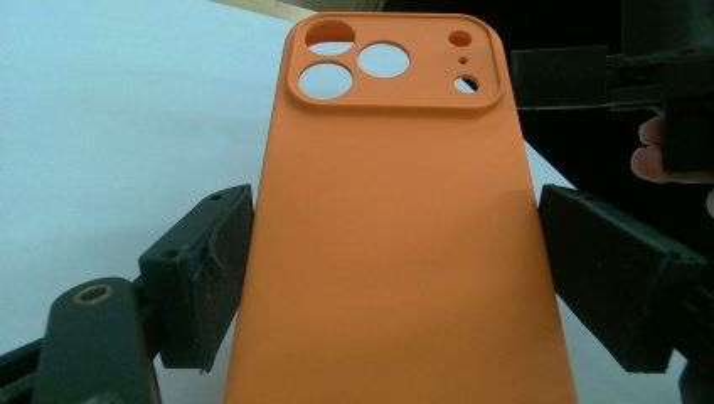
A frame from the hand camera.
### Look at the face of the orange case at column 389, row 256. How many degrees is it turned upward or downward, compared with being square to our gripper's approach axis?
40 degrees upward

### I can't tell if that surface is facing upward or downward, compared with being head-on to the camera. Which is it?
upward

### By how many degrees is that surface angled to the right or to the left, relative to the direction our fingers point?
1 degree to the right

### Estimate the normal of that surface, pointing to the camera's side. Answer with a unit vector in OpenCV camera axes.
(0.01, -0.38, -0.92)

